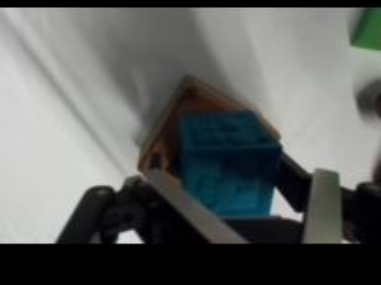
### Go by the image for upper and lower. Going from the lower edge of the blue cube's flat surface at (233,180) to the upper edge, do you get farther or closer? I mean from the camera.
closer

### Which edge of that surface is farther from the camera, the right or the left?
right

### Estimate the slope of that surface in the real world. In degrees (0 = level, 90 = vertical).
10°

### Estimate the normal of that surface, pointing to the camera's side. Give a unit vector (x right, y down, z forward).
x=0.08, y=0.30, z=-0.95

